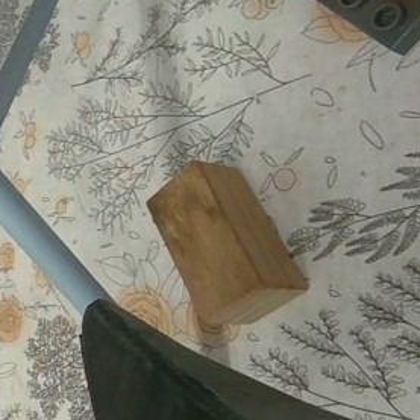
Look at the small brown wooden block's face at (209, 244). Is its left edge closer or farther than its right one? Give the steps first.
Normal (right, down, forward): (-0.58, -0.10, -0.81)
Result: farther
